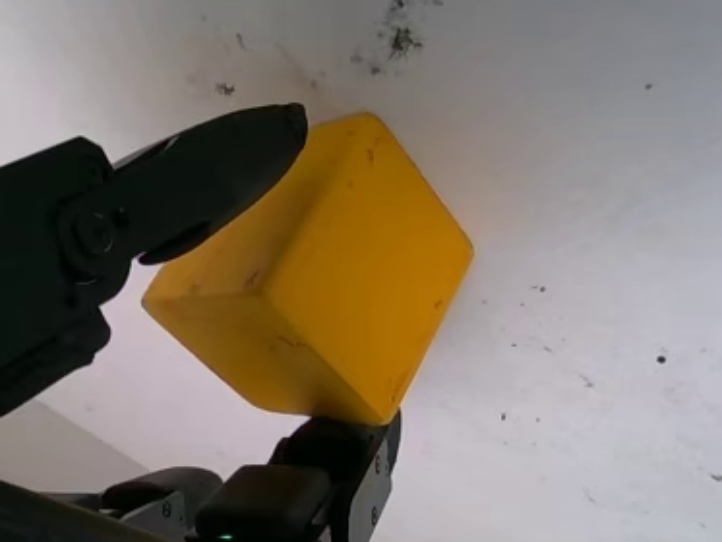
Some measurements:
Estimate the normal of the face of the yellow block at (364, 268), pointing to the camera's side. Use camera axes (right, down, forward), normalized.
(0.71, -0.01, -0.71)
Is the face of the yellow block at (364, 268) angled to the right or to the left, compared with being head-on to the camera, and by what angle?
45° right
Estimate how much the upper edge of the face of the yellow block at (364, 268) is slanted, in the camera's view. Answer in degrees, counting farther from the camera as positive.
1
